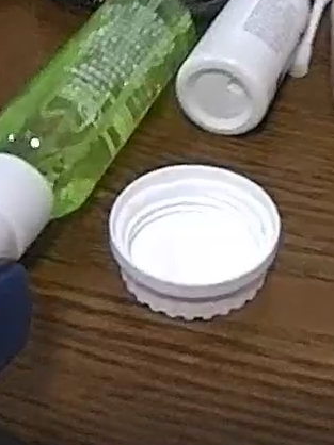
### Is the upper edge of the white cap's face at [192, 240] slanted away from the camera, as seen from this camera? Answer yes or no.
Yes.

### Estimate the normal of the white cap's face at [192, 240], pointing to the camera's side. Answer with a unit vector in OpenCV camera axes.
[-0.01, -0.69, -0.72]

